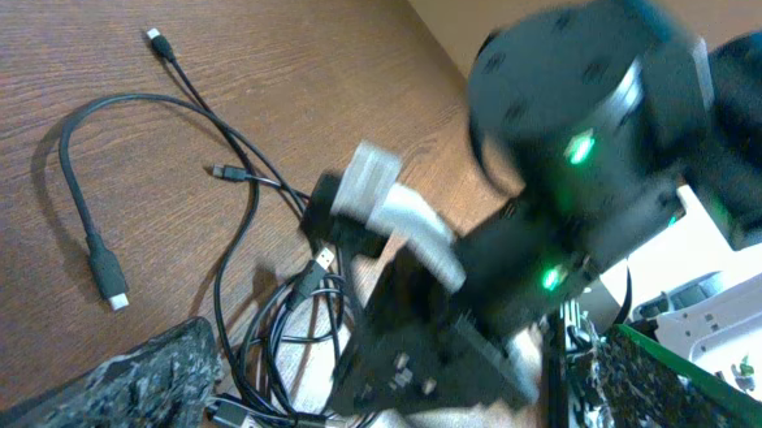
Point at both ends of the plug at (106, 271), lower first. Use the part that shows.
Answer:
(121, 308) and (91, 234)
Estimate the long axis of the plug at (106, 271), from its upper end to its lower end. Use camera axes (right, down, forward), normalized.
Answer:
(0.45, 0.89, -0.11)
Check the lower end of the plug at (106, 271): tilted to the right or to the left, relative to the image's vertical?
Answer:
to the right
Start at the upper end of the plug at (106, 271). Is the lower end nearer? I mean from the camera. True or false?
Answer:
true
